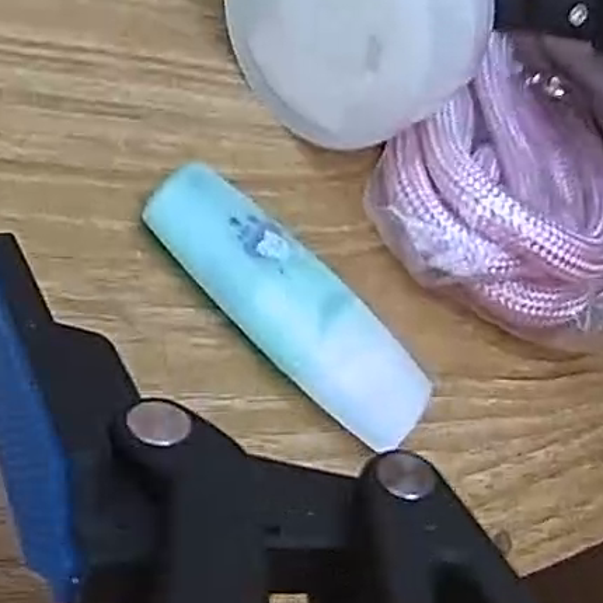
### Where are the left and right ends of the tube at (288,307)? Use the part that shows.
(157,185) and (414,430)

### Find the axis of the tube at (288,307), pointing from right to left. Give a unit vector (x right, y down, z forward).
x=-0.73, y=-0.67, z=-0.12

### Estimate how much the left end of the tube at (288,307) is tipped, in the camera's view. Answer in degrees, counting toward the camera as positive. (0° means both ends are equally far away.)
7

